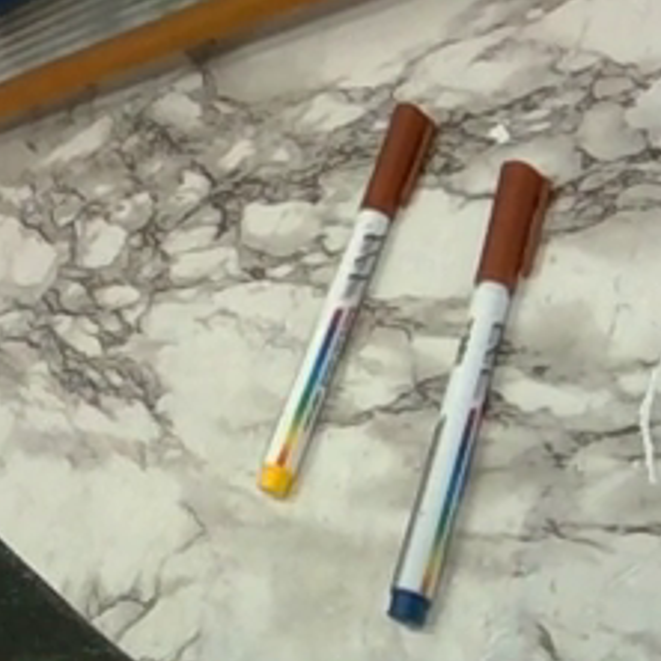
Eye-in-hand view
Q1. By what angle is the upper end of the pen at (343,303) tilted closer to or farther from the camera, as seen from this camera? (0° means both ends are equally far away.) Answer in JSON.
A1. {"direction": "farther", "degrees": 21}

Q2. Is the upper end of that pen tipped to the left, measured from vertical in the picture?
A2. no

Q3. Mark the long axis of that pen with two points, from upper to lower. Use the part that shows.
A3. (419,107) and (268,494)

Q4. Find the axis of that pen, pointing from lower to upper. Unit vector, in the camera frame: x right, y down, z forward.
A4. x=0.33, y=-0.88, z=0.33

